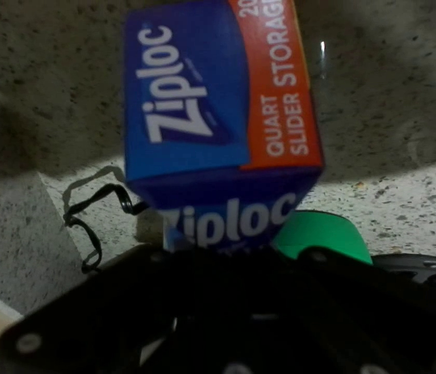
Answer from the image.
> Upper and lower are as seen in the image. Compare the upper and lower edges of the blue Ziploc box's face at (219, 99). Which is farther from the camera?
Upper.
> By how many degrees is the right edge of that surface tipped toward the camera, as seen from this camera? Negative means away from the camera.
-7
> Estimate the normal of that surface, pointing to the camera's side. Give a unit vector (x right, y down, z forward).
[0.11, -0.33, -0.94]
